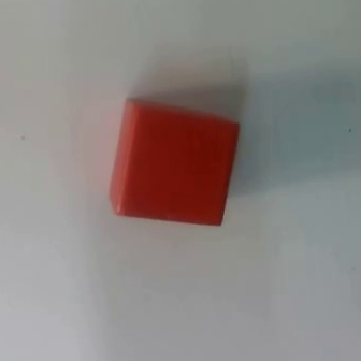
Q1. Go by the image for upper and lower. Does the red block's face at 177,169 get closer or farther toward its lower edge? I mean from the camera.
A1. farther

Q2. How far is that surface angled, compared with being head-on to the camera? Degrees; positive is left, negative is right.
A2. -3

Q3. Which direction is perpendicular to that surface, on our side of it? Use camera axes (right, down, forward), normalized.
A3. (0.06, 0.31, -0.95)

